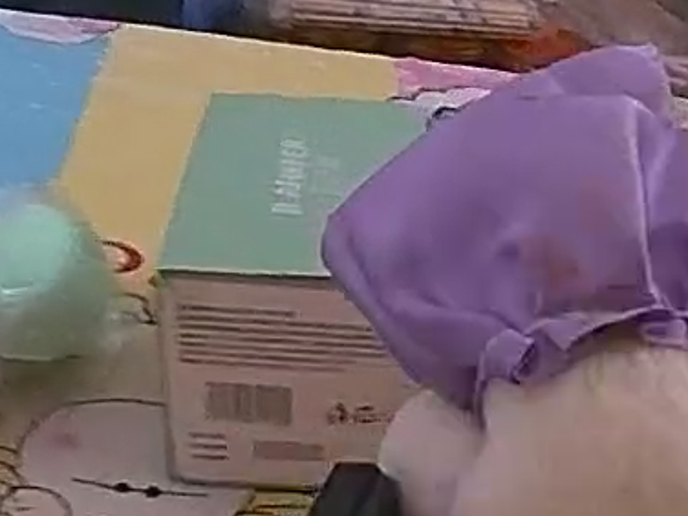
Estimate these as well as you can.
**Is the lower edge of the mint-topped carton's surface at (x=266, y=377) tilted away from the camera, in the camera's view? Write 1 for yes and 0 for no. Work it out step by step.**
Normal (right, down, forward): (-0.03, 0.53, -0.85)
Result: 1

